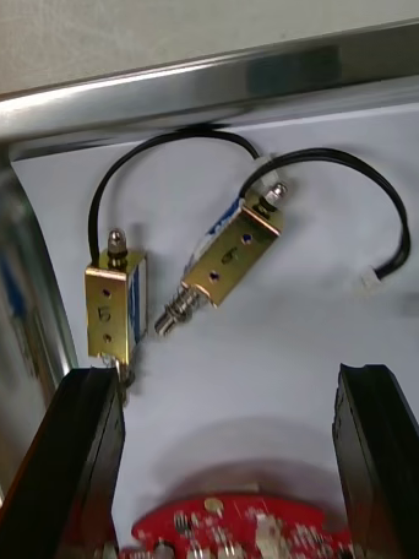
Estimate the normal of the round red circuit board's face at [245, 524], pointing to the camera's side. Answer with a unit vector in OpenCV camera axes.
[-0.11, 0.57, -0.81]
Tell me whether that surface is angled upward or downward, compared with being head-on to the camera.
down
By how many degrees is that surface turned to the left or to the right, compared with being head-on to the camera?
6 degrees left
